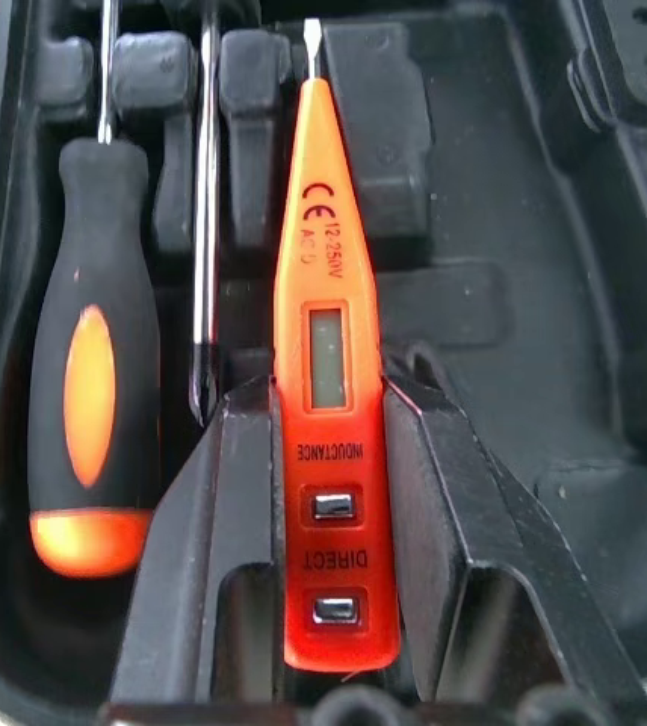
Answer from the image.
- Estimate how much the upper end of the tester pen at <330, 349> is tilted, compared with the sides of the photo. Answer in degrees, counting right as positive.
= -3
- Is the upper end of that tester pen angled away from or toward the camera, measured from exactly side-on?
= Away from the camera.
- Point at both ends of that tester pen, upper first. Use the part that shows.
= <314, 19> and <344, 672>
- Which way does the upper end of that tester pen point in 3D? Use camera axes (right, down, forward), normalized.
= [-0.04, -0.93, 0.35]
